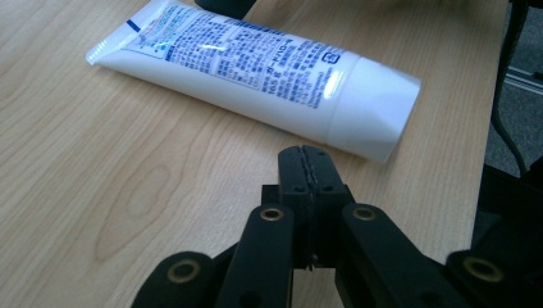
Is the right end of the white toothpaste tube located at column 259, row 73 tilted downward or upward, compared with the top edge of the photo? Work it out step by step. Ends: right column 406, row 121; left column 90, row 18
Result: down
